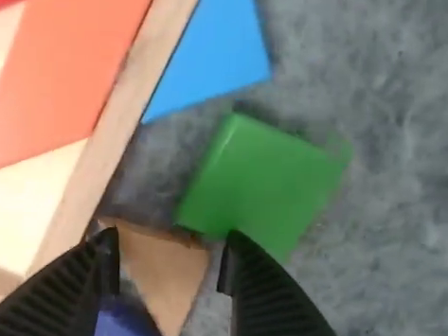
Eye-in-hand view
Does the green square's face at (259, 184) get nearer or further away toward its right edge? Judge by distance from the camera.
Further away.
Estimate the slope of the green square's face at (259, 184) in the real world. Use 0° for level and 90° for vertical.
2 degrees.
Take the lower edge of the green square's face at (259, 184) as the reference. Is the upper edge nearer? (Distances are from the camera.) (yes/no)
Yes.
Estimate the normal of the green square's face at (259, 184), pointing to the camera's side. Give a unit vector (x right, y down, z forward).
[0.19, 0.29, -0.94]
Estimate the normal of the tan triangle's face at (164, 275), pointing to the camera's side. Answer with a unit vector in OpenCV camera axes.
[0.13, 0.29, -0.95]
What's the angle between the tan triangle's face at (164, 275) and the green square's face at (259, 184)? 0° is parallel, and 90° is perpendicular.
3 degrees.
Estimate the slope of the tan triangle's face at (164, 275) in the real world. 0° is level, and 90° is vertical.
5 degrees.
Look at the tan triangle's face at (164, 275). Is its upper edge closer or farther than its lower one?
Closer.
